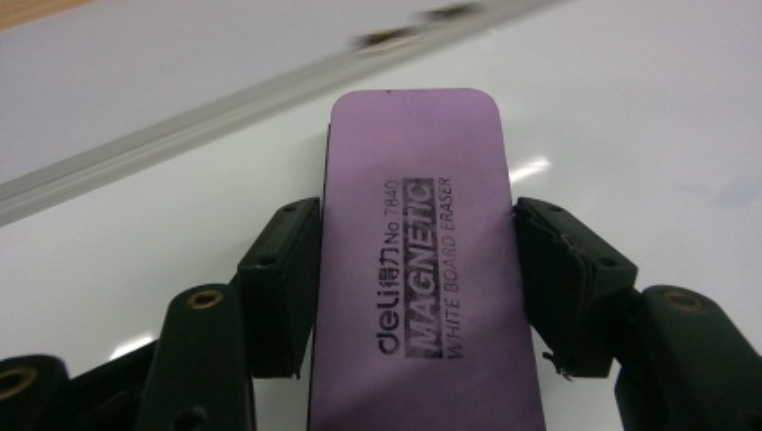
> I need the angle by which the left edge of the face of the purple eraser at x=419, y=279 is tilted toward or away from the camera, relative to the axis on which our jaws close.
2 degrees away from the camera
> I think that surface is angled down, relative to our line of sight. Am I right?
no
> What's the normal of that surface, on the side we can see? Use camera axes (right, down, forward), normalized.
(-0.03, -0.41, -0.91)
